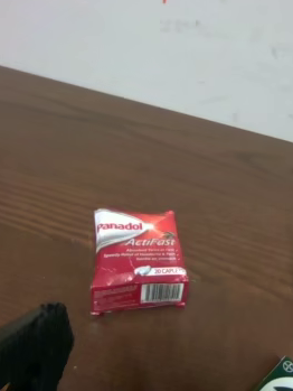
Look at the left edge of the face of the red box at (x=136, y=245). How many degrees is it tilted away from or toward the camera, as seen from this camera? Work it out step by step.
Normal (right, down, forward): [0.10, -0.80, -0.59]
Result: 6° toward the camera
